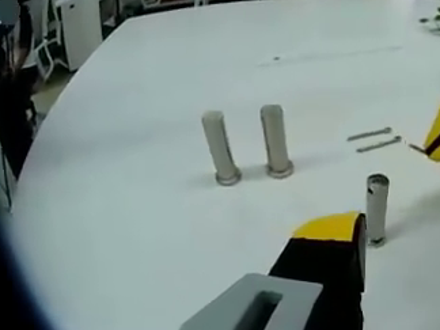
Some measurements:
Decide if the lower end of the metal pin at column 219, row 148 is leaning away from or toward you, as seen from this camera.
Away from me.

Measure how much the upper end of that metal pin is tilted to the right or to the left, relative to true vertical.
0°.

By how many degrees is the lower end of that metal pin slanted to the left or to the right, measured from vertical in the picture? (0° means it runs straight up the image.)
To the right by 16°.

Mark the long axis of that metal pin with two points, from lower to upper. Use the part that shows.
column 231, row 185 and column 210, row 111

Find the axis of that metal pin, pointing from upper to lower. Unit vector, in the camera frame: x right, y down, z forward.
(0.24, 0.75, 0.61)

